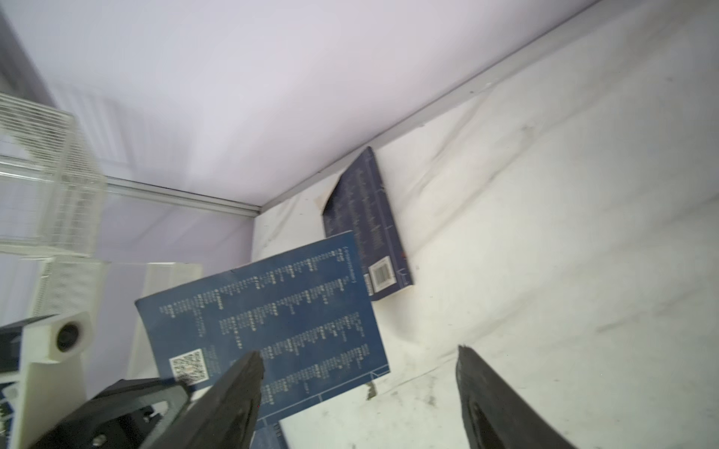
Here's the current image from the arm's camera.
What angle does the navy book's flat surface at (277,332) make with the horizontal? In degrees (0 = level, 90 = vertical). 63°
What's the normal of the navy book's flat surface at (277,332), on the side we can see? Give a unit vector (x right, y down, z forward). (0.20, -0.08, -0.98)
